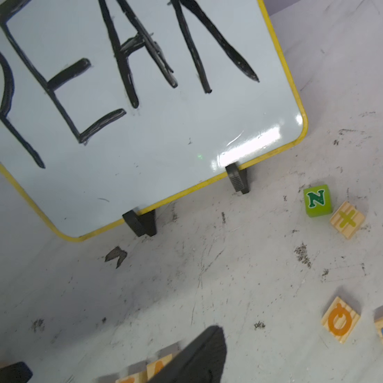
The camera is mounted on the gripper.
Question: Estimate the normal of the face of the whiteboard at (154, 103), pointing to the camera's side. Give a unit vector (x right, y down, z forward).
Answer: [-0.43, 0.29, -0.86]

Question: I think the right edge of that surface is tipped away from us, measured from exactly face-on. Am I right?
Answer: no

